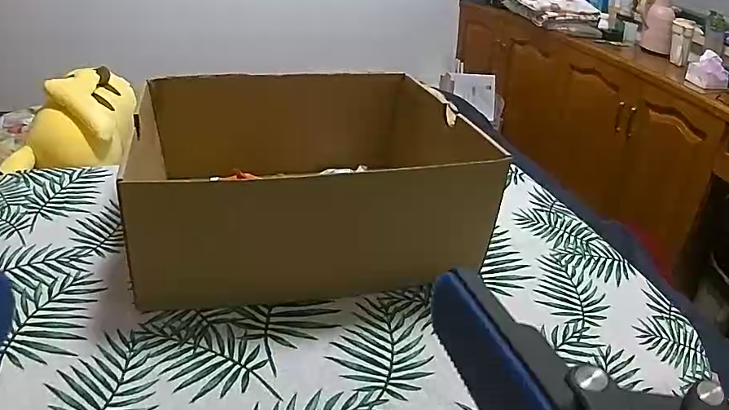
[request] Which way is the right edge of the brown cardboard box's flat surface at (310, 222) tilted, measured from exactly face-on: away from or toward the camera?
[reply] Away
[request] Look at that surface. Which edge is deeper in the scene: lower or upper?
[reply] Lower
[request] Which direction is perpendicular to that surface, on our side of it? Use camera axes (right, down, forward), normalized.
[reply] x=0.31, y=0.56, z=-0.77
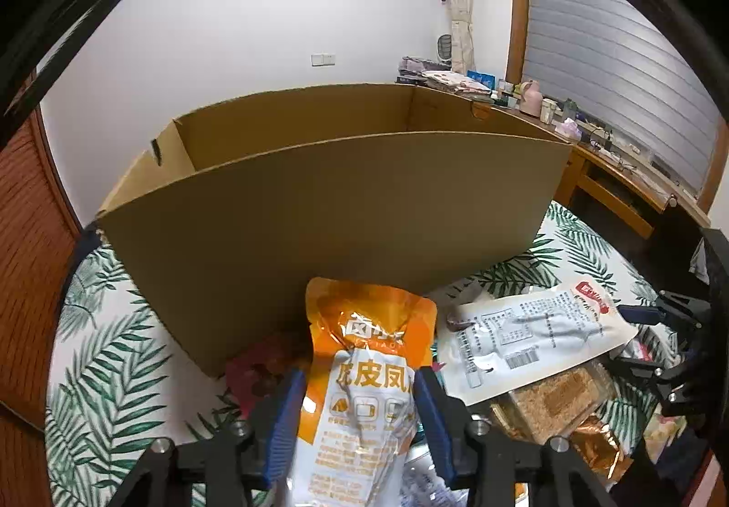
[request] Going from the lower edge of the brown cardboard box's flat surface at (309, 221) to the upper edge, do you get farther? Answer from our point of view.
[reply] No
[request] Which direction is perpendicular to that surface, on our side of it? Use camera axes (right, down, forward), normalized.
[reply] x=0.46, y=0.61, z=-0.64
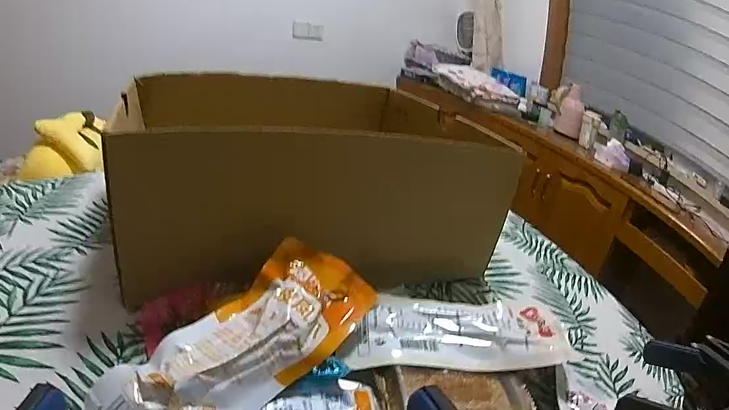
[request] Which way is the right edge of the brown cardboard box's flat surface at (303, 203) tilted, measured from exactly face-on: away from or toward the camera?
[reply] Away
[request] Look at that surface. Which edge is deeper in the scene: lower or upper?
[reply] Lower
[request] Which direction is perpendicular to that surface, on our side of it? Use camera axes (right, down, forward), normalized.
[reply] x=0.42, y=0.48, z=-0.77
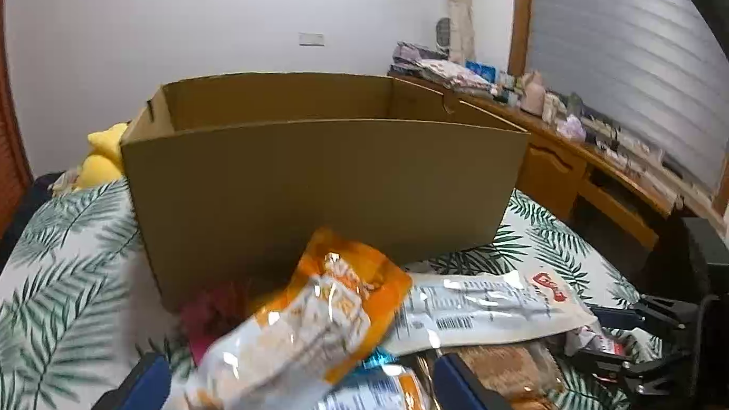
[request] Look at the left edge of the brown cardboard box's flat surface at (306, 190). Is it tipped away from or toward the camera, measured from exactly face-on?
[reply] Toward
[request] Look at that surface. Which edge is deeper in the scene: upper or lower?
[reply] Lower
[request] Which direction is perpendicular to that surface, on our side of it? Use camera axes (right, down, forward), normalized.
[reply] x=0.45, y=0.52, z=-0.72
